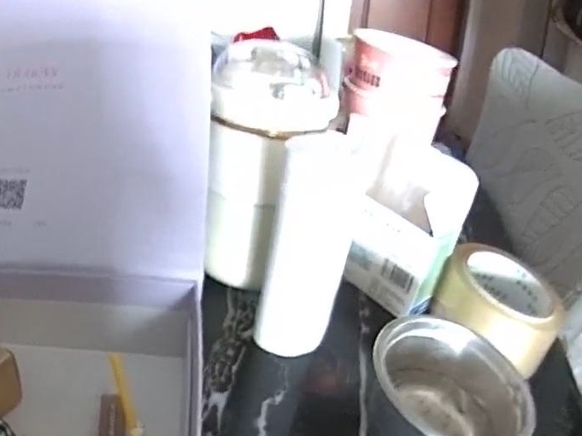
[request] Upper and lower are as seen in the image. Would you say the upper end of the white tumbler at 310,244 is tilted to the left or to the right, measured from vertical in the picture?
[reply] Right
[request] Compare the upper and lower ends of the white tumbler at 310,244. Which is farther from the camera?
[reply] Lower
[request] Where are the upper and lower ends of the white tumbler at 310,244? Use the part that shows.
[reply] 332,130 and 283,357
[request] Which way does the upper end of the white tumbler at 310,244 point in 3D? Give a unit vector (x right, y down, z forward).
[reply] x=0.17, y=-0.87, z=-0.45
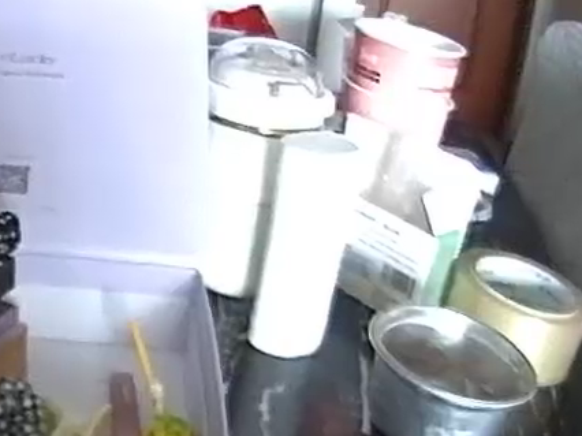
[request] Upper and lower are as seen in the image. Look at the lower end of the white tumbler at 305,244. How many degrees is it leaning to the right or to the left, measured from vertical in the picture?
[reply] 11° left
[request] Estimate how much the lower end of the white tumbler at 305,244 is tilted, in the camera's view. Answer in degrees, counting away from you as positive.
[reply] 24
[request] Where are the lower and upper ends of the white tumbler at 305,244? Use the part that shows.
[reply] 280,357 and 326,130
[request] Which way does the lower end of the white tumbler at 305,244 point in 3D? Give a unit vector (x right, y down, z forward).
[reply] x=-0.18, y=0.91, z=0.38
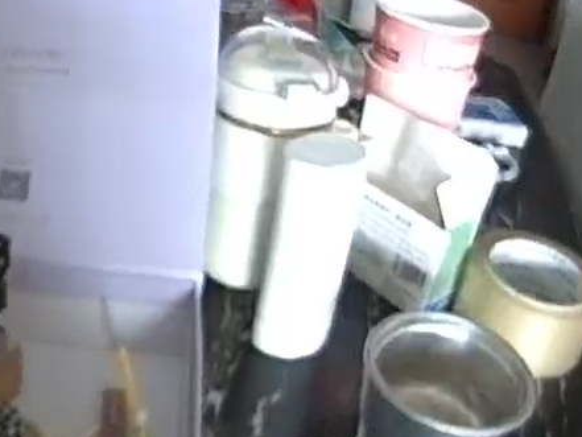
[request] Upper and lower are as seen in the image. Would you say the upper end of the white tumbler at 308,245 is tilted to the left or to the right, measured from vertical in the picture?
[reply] Right
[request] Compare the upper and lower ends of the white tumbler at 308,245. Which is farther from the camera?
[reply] Lower
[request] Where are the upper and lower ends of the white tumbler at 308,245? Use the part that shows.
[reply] 329,130 and 285,360
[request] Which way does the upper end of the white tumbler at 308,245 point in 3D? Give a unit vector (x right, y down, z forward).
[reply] x=0.15, y=-0.86, z=-0.49
